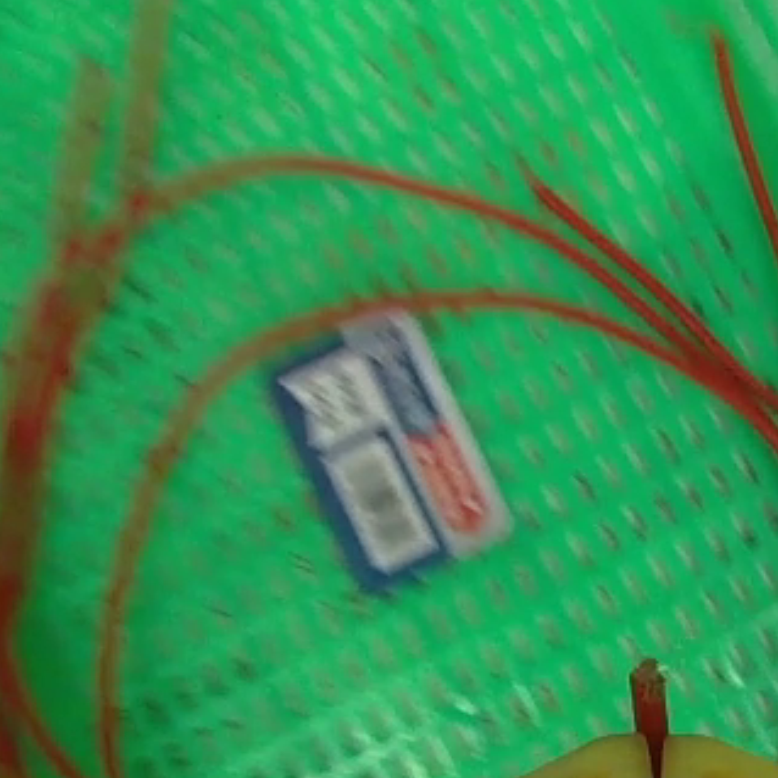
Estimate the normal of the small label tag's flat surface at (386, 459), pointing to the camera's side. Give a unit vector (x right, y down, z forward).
(-0.20, -0.15, -0.97)

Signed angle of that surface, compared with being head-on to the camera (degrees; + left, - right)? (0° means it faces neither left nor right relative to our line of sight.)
12

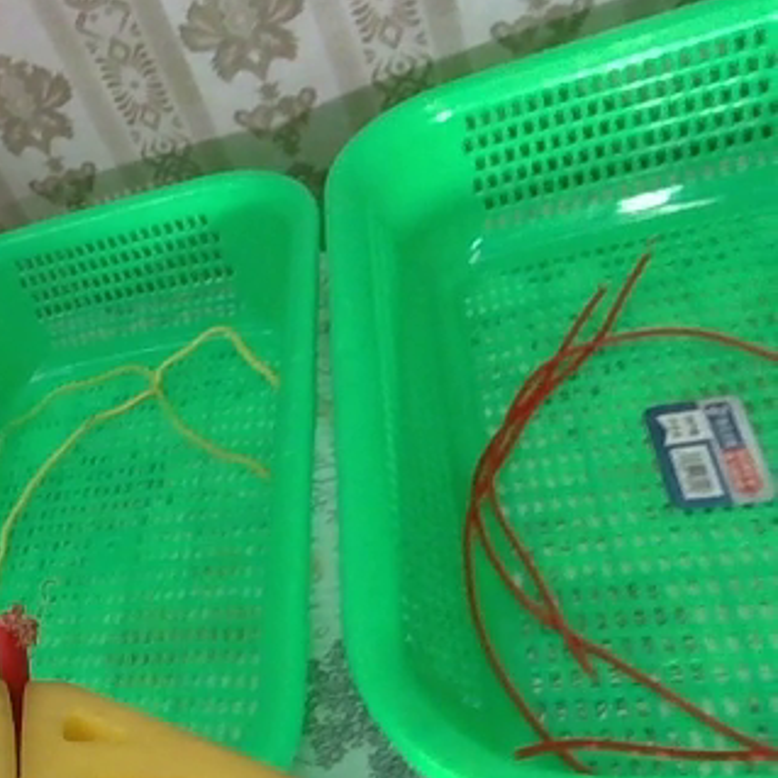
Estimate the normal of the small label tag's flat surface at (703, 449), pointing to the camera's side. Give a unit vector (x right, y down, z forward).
(-0.21, -0.63, -0.74)

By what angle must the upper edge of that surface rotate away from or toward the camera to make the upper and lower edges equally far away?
turn it 36 degrees toward the camera

